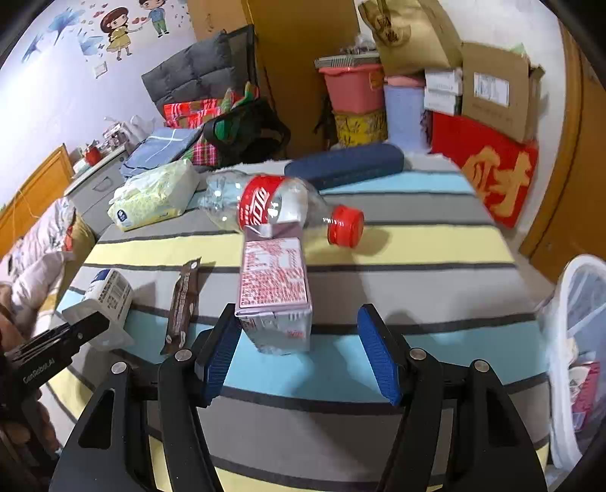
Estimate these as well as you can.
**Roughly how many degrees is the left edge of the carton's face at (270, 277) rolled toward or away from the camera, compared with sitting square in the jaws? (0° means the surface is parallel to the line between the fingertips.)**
away by 5°

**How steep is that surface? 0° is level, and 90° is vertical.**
6°

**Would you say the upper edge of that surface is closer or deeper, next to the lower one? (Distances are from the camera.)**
deeper

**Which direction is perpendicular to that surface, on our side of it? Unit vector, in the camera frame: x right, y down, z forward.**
(-0.07, -0.69, -0.72)

